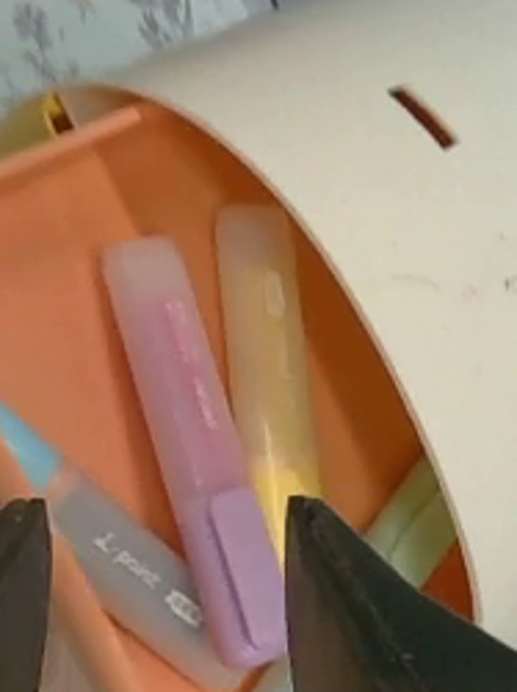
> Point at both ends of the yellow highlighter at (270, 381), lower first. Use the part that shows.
(292, 559) and (249, 204)
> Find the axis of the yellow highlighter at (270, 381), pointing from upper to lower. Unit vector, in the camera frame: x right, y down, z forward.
(0.12, 0.97, -0.22)
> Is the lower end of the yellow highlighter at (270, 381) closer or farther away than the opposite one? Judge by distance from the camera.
closer
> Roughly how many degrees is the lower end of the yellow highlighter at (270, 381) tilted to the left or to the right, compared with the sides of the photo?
to the right by 7°
